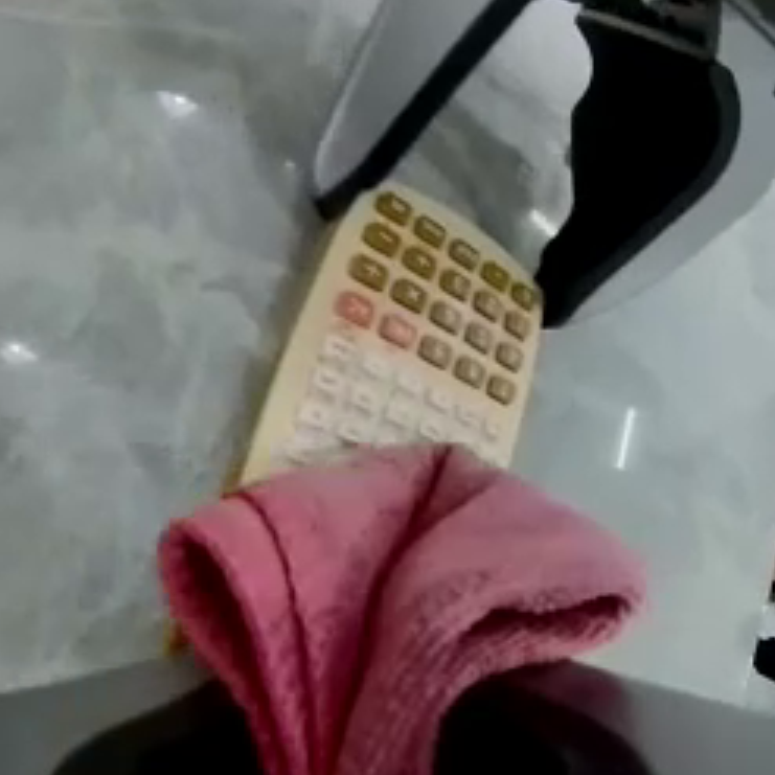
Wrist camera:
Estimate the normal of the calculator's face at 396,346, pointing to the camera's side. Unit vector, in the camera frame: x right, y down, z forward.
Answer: x=0.48, y=-0.10, z=-0.87
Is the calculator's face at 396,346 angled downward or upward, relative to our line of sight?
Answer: upward
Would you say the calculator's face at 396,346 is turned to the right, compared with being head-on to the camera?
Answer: yes
